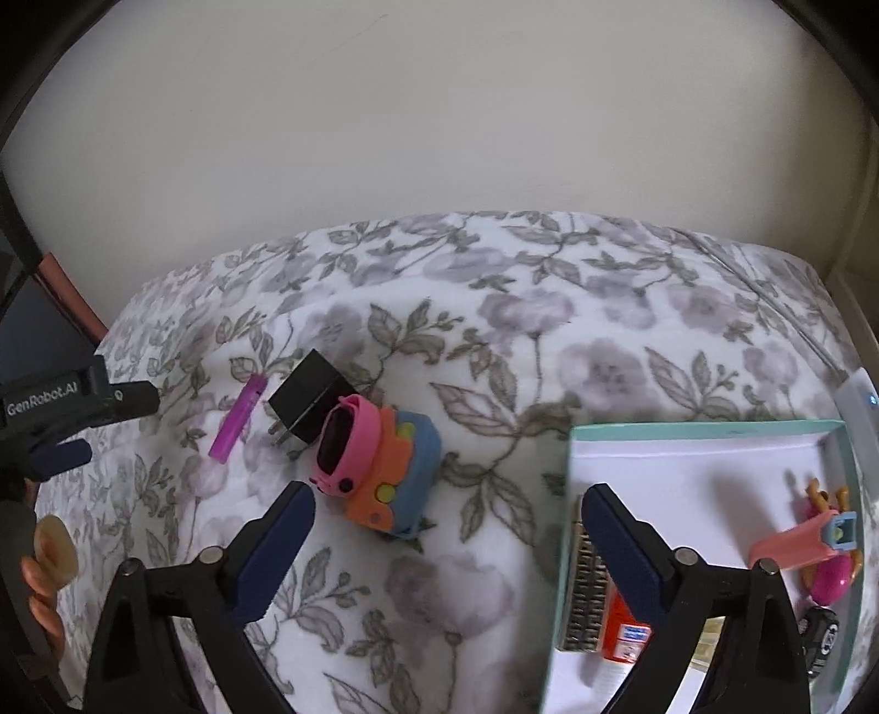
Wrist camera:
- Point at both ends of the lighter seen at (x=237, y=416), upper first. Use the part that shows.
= (x=262, y=374) and (x=215, y=459)
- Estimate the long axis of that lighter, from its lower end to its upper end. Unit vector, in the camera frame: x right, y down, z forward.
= (0.34, -0.78, 0.52)
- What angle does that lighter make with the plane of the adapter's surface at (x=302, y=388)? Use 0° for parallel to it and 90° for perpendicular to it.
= 5 degrees
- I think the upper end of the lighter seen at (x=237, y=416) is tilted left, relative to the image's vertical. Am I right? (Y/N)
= N
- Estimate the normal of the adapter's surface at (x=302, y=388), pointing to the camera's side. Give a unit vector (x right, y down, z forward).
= (-0.27, -0.53, -0.81)
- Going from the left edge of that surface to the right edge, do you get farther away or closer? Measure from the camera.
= closer
